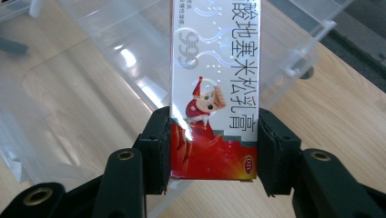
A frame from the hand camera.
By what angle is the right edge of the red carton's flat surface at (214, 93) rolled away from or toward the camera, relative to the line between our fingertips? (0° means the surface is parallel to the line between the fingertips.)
Toward the camera by 2 deg
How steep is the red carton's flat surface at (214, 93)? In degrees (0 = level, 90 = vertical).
21 deg
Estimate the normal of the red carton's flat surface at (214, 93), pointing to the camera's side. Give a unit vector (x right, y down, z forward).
[-0.03, -0.03, -1.00]
